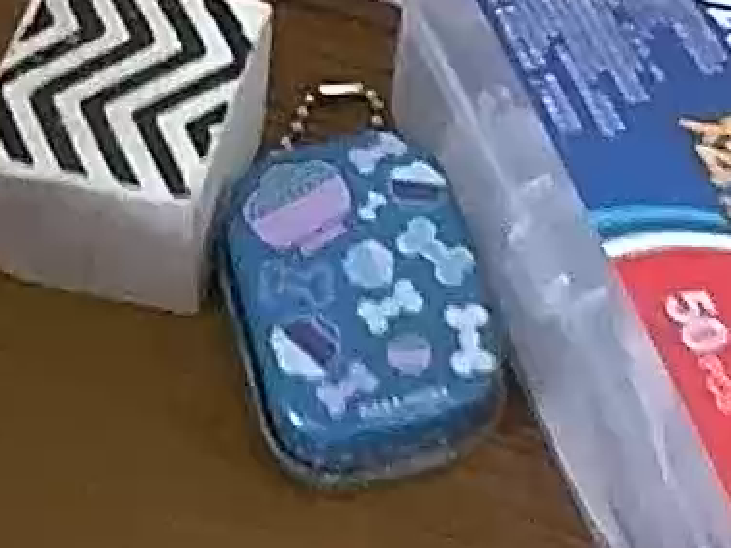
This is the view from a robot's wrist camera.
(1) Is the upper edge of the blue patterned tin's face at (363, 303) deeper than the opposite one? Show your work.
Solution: Normal (right, down, forward): x=0.03, y=-0.42, z=-0.91
Result: yes
